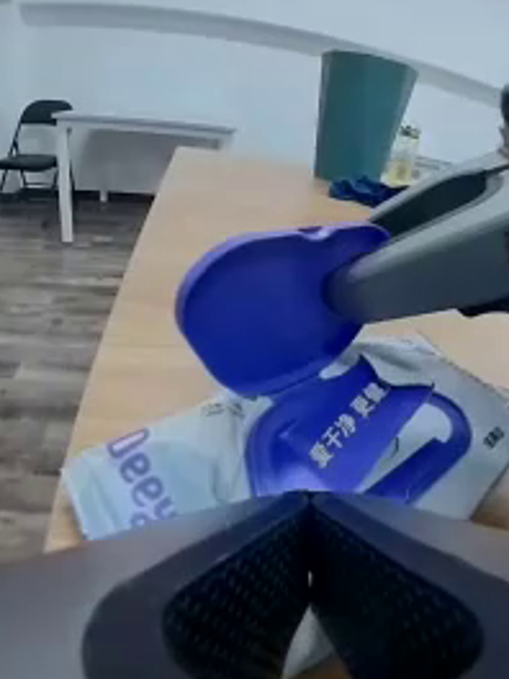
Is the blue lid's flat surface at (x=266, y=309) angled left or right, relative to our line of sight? right
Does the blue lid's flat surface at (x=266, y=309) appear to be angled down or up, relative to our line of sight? down
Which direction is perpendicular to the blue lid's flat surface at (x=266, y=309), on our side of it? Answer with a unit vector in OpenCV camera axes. x=0.29, y=0.48, z=-0.83
